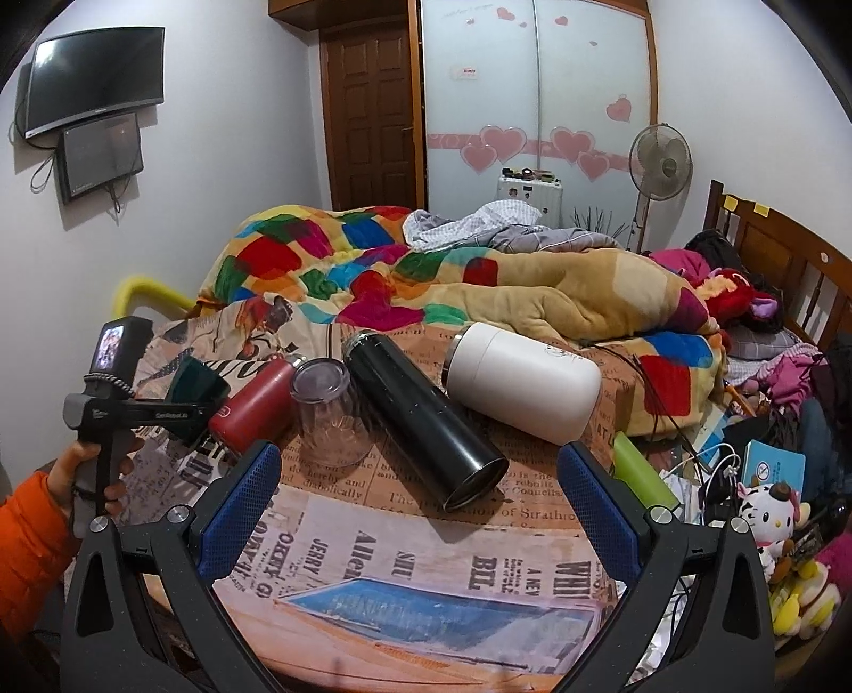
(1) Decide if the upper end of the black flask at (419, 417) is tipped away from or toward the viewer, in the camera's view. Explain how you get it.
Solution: Ends: upper (356, 335); lower (483, 496)
Axis, lower to upper (right, down, forward): (-0.53, -0.53, 0.66)
Result: away from the viewer
